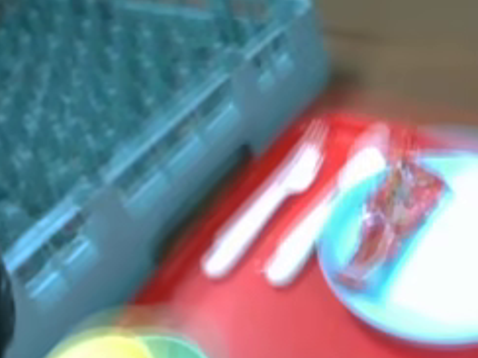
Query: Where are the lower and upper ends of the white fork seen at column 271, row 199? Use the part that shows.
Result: column 206, row 273 and column 332, row 129
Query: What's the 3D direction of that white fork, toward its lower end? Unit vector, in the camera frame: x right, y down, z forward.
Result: x=-0.60, y=0.62, z=-0.50
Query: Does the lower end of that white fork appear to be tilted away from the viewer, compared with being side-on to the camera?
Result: no
